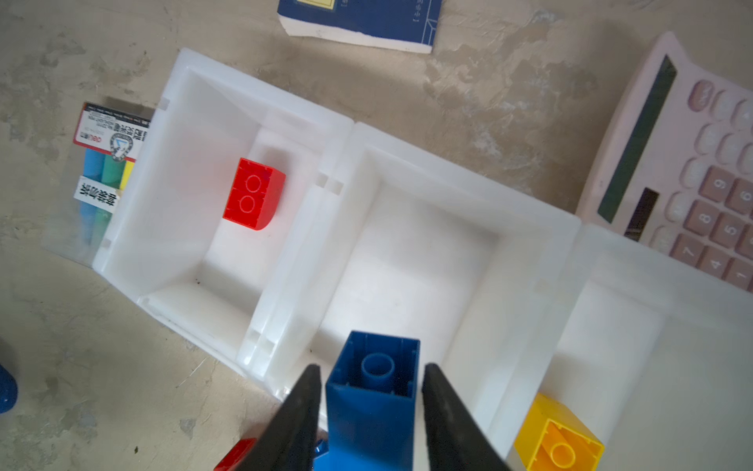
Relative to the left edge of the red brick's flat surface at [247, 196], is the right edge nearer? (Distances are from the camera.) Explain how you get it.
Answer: Normal (right, down, forward): [-0.08, -0.01, -1.00]
Result: yes
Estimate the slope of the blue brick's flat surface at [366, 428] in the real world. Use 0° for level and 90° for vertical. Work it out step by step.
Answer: Normal (right, down, forward): [-0.20, 0.25, -0.95]
Up: [-0.15, -0.04, -0.99]
Result: 17 deg
